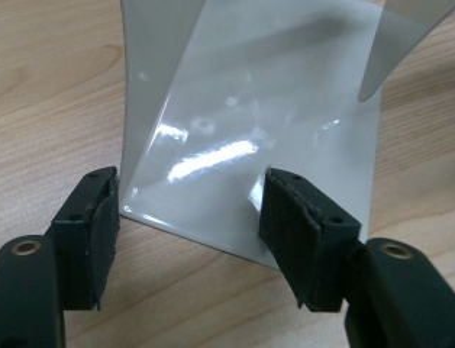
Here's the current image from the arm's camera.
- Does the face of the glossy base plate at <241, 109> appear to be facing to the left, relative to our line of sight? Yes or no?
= no
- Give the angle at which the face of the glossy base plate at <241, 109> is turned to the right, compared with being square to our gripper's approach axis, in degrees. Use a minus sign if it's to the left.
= 2
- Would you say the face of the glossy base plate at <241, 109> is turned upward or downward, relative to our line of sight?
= upward
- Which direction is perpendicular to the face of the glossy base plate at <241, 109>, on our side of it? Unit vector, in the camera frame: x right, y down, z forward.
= (0.22, -0.38, -0.90)
